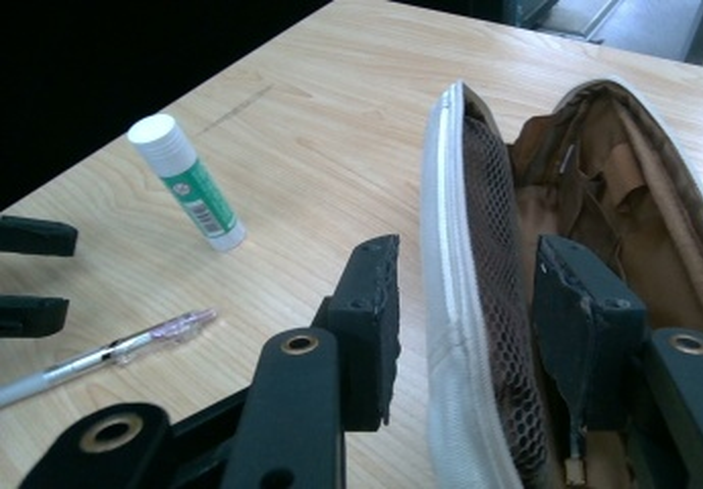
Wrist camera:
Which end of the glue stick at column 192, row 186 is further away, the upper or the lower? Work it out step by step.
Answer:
Ends: upper column 145, row 119; lower column 234, row 246
Axis, lower to upper (right, down, forward): x=-0.23, y=-0.63, z=-0.74
Result: Lower.
